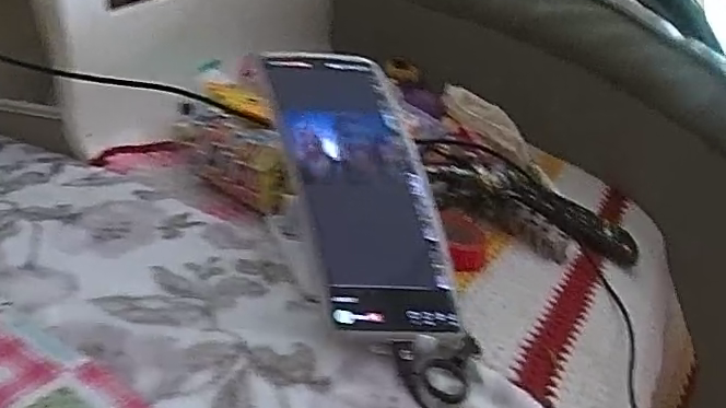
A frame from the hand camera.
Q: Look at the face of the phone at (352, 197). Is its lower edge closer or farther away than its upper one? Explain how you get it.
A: Normal (right, down, forward): [0.29, -0.50, -0.81]
Result: closer
